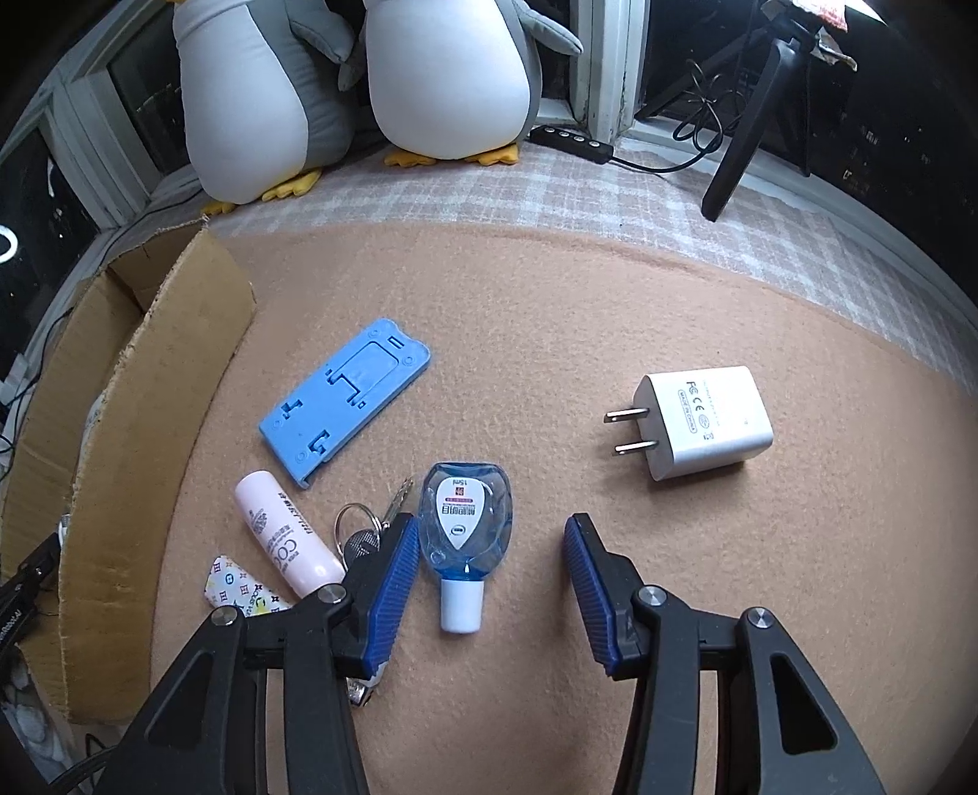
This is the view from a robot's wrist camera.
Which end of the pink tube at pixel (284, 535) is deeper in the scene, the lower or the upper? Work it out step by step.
Ends: upper (246, 475); lower (326, 592)
Axis, lower to upper (right, down, forward): x=-0.72, y=-0.62, z=0.33
Result: Upper
